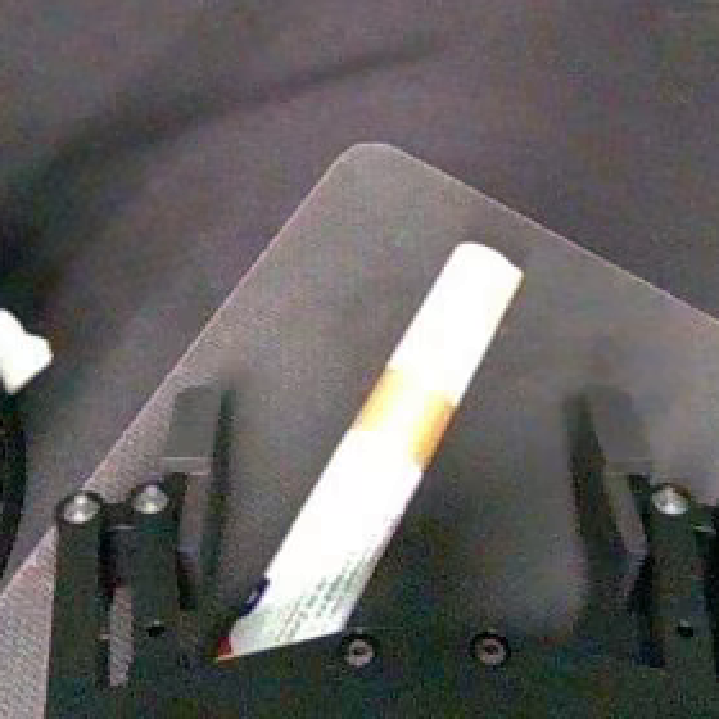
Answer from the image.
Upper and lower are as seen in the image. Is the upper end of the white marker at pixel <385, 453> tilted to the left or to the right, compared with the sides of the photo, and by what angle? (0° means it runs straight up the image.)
29° right
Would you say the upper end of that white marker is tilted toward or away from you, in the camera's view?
away
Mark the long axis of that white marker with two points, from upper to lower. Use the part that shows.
<495, 251> and <261, 679>
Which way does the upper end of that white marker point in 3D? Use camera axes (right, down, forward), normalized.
(0.49, -0.80, 0.34)
